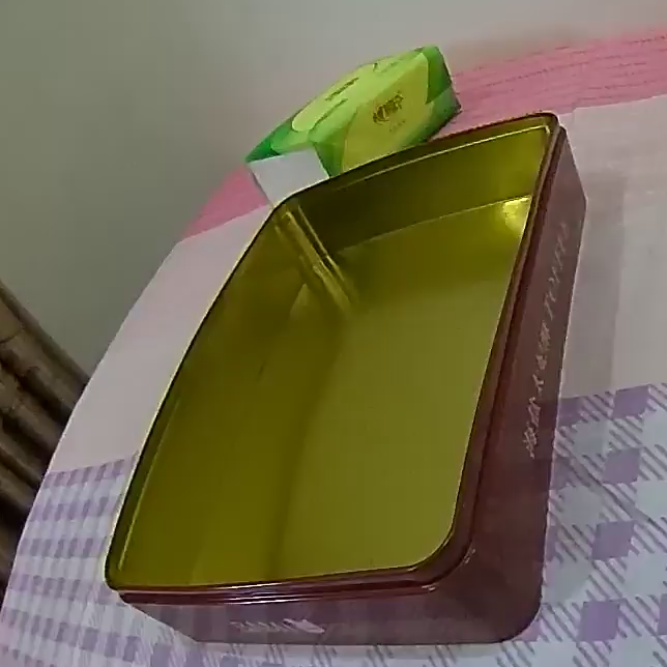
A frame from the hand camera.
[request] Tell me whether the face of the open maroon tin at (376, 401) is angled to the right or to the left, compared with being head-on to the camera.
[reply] left
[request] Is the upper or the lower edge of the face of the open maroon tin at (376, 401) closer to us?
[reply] lower
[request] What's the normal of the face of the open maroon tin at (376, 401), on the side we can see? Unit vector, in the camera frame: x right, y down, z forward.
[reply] (-0.53, -0.67, -0.53)
